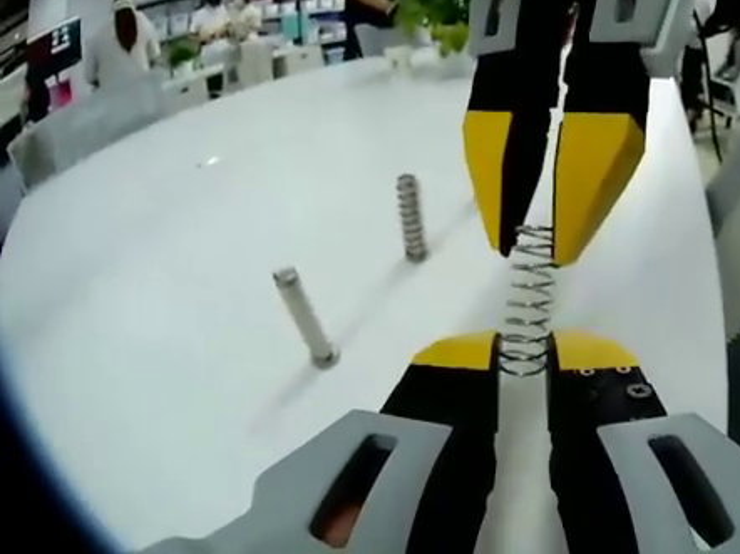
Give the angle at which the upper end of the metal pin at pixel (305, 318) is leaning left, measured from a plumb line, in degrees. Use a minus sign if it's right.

0

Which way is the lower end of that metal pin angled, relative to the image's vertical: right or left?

right

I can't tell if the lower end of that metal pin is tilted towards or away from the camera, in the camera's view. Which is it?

away

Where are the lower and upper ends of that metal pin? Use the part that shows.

(330, 366) and (282, 269)

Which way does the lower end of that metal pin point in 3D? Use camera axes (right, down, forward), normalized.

(0.19, 0.74, 0.65)

